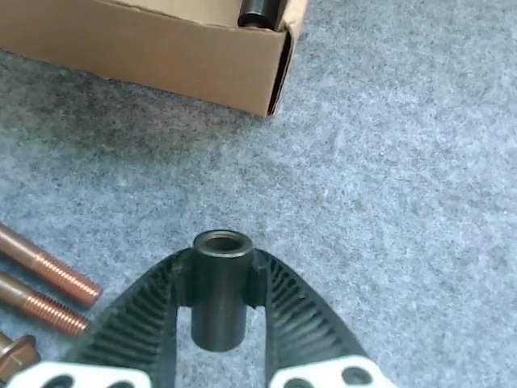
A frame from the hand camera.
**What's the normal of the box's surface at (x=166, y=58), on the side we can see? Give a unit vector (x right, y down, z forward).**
x=-0.22, y=0.95, z=-0.23

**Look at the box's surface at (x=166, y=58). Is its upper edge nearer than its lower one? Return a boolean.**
true

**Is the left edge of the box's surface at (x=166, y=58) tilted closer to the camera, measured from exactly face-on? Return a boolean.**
false

